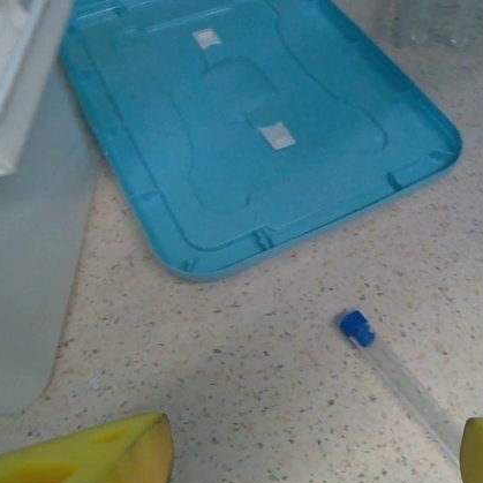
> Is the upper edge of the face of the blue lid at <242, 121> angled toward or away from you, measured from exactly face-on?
away
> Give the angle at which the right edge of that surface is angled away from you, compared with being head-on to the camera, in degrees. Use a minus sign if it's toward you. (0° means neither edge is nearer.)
-7
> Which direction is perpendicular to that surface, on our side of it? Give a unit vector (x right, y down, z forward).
(-0.10, -0.55, -0.83)
